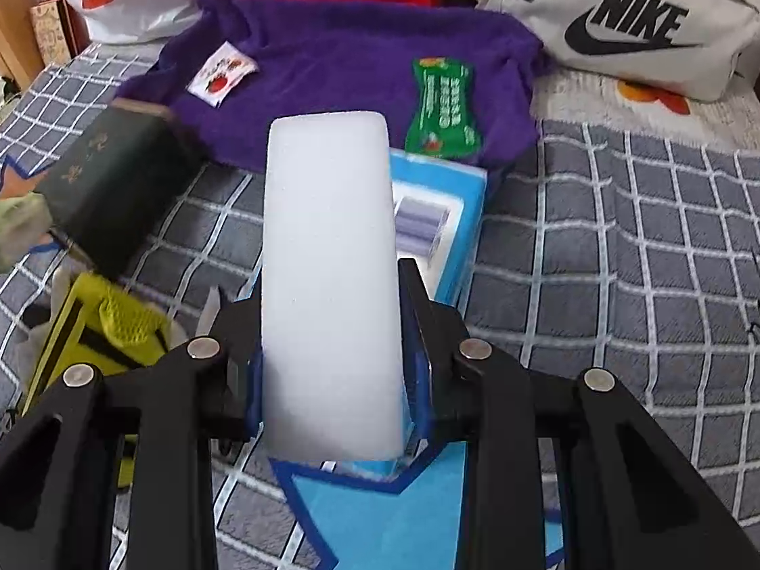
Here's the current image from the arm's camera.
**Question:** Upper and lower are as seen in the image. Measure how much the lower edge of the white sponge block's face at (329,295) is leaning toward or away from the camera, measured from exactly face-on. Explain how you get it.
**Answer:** Normal (right, down, forward): x=0.06, y=-0.15, z=-0.99
Result: Toward the camera by 7 deg

